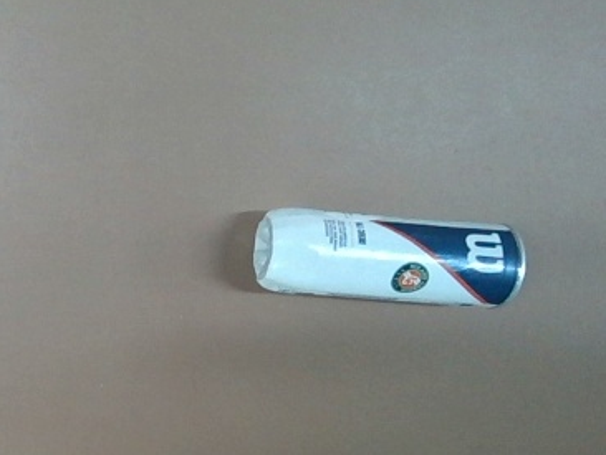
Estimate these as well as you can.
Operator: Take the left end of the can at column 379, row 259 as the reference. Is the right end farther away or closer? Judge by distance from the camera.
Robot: Farther away.
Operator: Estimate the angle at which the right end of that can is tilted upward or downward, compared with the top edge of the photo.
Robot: Down by 6°.
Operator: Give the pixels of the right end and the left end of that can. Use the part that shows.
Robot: column 524, row 275 and column 254, row 246
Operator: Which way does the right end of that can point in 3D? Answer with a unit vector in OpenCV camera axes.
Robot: (0.95, 0.12, 0.28)
